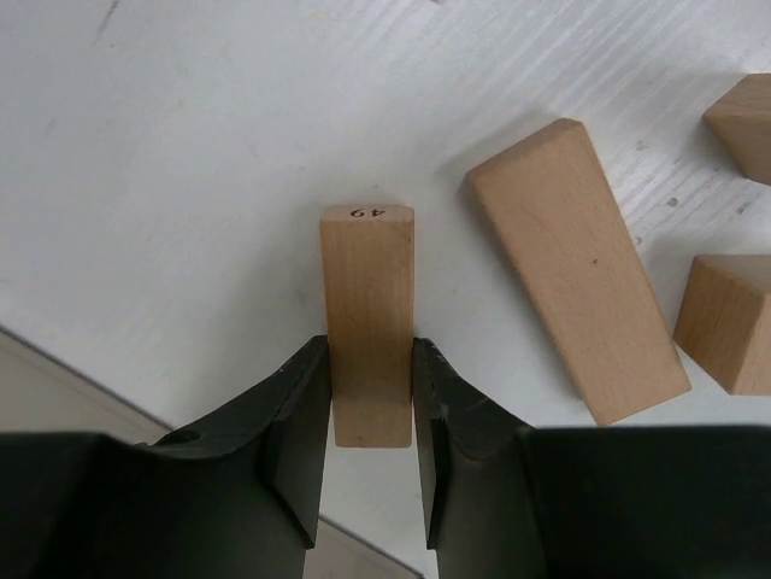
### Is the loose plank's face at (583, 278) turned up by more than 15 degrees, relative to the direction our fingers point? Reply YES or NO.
YES

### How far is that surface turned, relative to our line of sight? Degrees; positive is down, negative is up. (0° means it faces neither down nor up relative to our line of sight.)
23

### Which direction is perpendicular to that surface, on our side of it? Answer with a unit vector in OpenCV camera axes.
x=-0.04, y=0.39, z=-0.92

